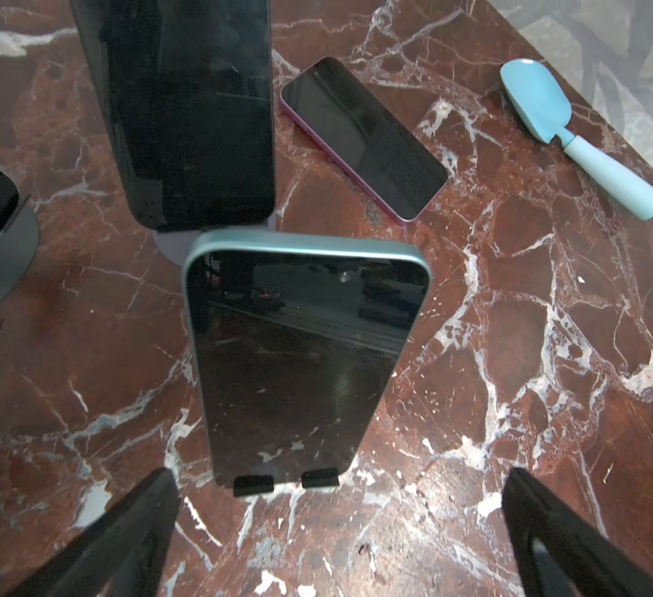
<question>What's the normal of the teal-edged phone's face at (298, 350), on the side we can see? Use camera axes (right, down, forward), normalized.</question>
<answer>[0.13, 0.68, -0.72]</answer>
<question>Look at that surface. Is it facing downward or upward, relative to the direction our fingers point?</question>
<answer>down</answer>
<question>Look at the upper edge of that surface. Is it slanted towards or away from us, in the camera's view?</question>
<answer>towards</answer>
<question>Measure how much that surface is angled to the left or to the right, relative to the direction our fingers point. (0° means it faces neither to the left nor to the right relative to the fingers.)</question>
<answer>right by 9°</answer>
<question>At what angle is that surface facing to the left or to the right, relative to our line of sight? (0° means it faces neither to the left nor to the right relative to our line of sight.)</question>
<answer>right by 7°</answer>
